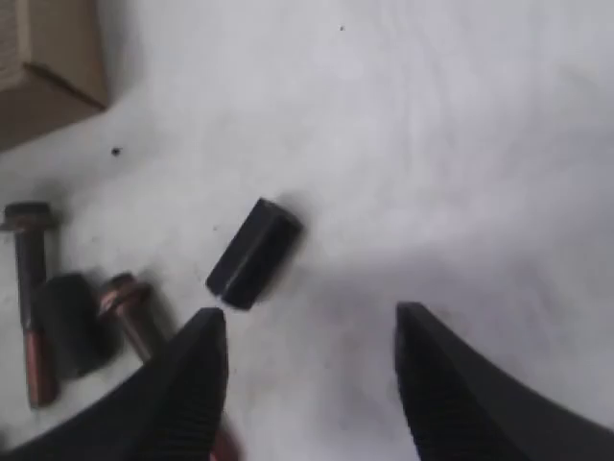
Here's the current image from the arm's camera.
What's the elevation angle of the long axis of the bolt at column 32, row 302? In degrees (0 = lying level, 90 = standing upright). 3 degrees
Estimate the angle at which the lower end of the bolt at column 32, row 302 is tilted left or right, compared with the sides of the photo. right by 5 degrees
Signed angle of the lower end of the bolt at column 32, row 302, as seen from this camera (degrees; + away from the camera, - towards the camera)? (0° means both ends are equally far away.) -1
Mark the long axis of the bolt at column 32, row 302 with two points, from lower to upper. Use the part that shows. column 40, row 407 and column 24, row 202
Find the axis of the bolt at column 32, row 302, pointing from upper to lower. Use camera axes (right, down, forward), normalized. (0.15, 0.99, -0.08)
